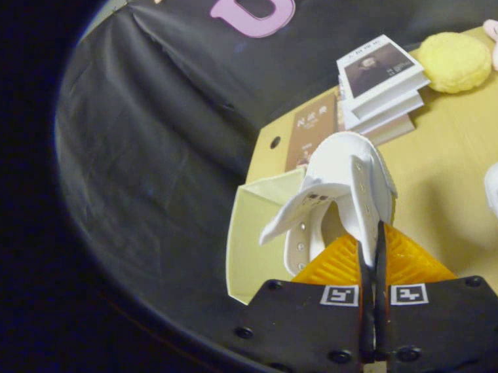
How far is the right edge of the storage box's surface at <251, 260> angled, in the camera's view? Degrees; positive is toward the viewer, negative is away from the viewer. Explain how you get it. Normal (right, down, forward): x=0.47, y=-0.28, z=-0.84
Result: -27
